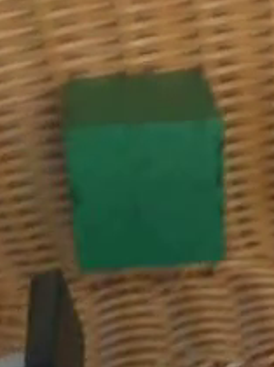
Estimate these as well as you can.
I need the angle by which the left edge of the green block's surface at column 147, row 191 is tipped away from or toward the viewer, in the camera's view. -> Toward the viewer by 3 degrees.
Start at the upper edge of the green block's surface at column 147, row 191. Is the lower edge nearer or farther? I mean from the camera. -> Farther.
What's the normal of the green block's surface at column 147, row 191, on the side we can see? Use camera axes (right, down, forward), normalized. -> [0.05, 0.35, -0.94]
